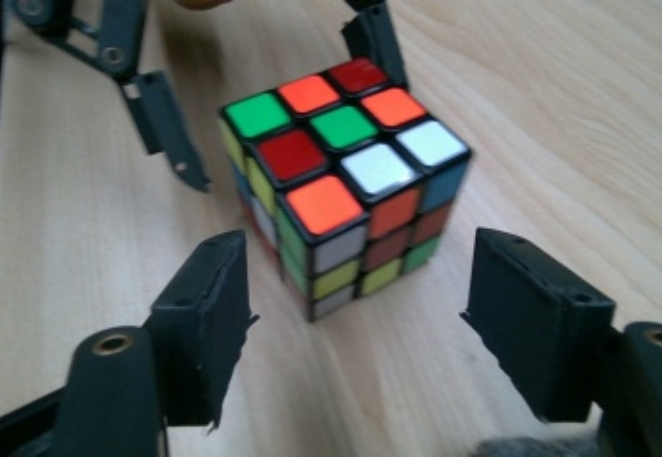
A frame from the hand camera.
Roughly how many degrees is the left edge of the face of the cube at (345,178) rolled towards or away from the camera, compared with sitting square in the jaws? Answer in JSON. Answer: {"direction": "away", "degrees": 1}
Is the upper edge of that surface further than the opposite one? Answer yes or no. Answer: yes
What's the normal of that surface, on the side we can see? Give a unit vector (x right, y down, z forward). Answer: x=0.00, y=-0.50, z=-0.86
